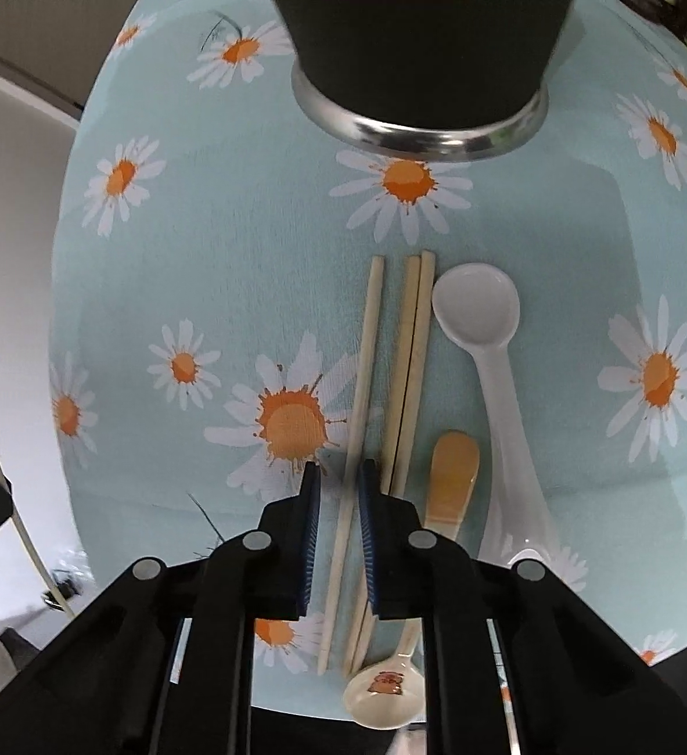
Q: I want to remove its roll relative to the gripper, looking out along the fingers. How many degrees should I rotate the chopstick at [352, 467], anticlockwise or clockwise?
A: turn it anticlockwise by 7°
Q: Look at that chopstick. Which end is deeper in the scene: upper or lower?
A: lower
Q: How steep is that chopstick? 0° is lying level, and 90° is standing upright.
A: 0°
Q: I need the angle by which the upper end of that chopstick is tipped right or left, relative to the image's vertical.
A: right by 8°
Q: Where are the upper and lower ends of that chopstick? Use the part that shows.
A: [378, 255] and [319, 674]
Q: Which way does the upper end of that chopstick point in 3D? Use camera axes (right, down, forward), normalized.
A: x=0.12, y=-0.99, z=-0.07
